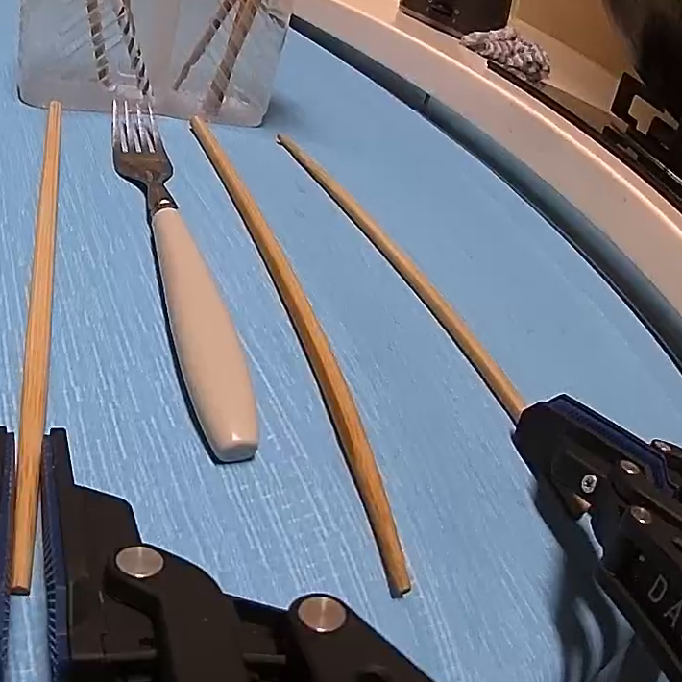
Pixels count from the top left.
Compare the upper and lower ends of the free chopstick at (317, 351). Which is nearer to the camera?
The lower end.

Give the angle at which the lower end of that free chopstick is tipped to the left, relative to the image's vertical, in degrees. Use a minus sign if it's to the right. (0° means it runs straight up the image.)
-24

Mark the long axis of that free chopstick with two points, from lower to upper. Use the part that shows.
(406, 595) and (197, 118)

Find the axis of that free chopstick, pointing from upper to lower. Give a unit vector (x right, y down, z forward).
[0.36, 0.68, -0.63]

